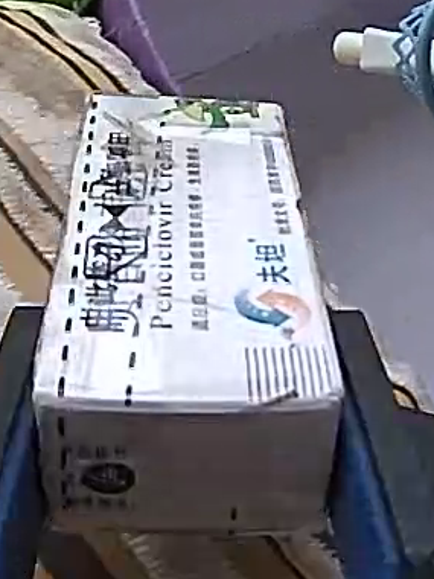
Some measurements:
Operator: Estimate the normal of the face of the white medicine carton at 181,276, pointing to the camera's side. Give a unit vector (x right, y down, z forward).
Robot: [0.03, -0.81, -0.58]
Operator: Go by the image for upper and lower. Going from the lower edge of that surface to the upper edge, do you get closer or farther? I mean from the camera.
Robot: Farther
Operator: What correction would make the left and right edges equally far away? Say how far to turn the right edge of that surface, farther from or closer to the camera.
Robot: Turn it closer to the camera by 2 degrees
